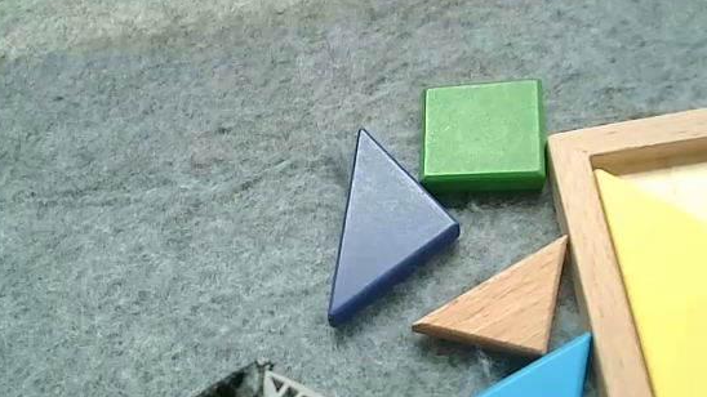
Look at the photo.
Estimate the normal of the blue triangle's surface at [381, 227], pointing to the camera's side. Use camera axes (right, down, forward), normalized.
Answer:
[-0.16, -0.50, -0.85]
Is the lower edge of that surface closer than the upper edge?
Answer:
yep
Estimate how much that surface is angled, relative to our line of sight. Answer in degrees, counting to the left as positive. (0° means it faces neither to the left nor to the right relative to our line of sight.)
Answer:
7
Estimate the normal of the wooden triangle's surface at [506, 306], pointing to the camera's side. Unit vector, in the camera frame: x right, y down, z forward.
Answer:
[-0.16, -0.50, -0.85]
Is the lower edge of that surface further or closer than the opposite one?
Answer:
closer
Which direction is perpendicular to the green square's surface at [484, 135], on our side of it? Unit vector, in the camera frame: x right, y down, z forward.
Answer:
[-0.18, -0.50, -0.85]
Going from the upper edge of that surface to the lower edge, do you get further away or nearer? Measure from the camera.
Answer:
nearer
